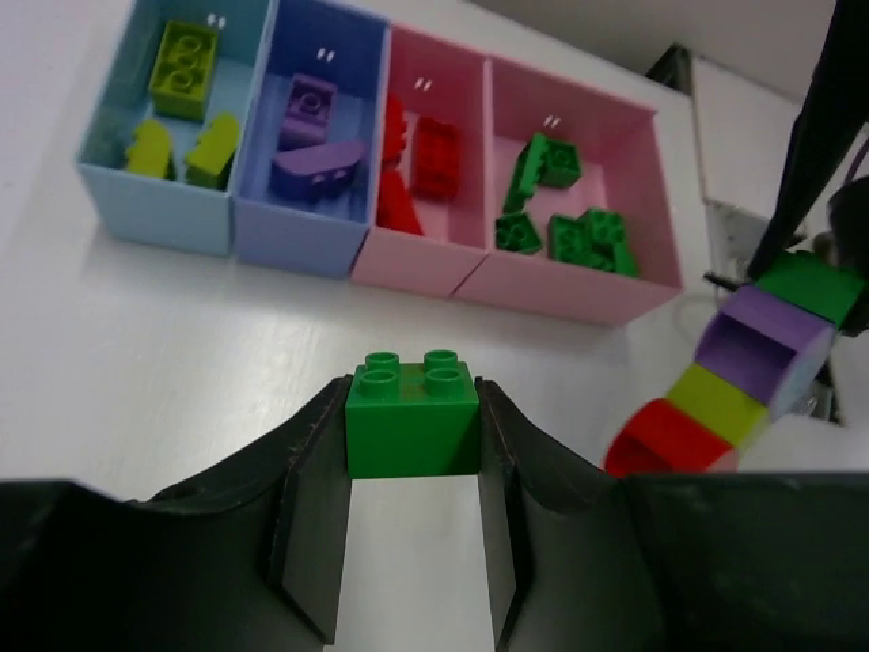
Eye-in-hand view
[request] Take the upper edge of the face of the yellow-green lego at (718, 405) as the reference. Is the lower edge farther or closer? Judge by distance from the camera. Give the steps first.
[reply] Normal (right, down, forward): (-0.52, -0.33, -0.79)
Result: Closer
